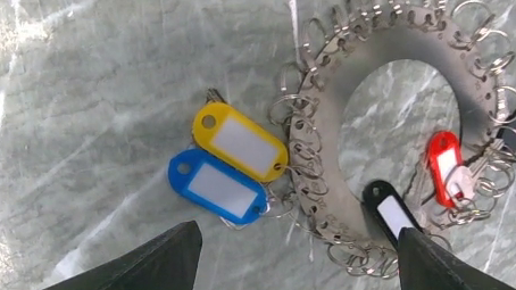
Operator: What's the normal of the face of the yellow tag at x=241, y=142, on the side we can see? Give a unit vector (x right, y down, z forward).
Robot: [0.35, 0.17, -0.92]
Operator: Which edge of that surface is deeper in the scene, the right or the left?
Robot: the right edge
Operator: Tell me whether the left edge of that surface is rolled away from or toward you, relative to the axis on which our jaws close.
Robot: toward me
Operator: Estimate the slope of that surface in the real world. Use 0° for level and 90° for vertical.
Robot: 1°
